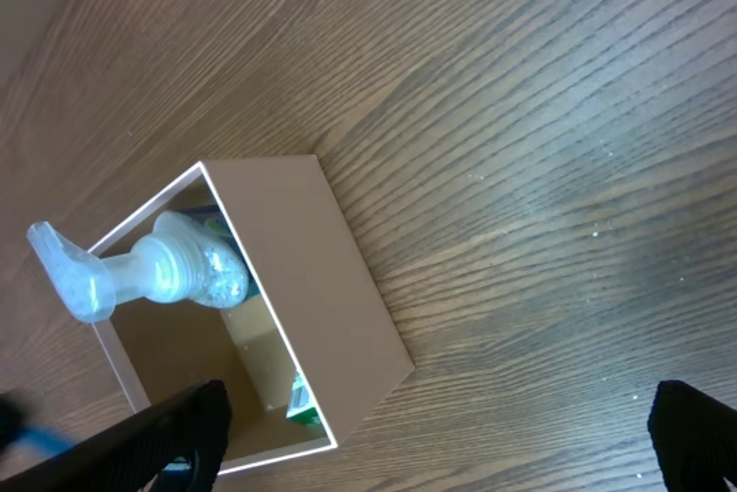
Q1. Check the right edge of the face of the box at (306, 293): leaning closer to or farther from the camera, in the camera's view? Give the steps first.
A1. Normal (right, down, forward): [0.74, -0.38, -0.56]
Result: farther

